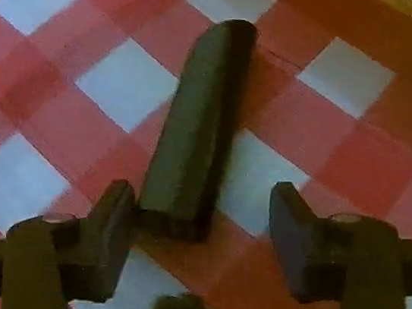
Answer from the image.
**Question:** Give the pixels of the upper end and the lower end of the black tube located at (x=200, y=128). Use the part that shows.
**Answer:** (x=231, y=17) and (x=168, y=239)

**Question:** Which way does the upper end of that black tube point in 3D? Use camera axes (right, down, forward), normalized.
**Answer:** (0.23, -0.85, 0.47)

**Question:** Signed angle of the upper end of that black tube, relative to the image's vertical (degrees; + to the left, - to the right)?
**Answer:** -16

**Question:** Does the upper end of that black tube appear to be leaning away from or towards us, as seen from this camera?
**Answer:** Away from us

